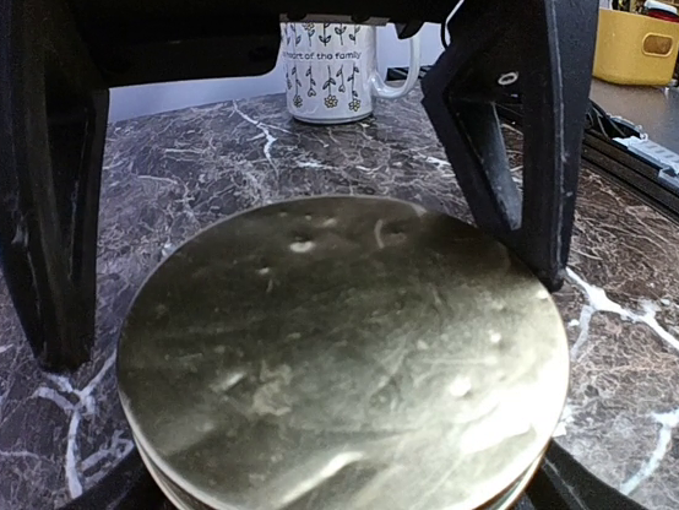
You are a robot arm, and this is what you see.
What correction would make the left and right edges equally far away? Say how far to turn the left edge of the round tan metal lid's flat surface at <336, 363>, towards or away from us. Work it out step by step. Normal (right, down, forward): [0.00, -0.75, -0.66]
Result: 0 degrees
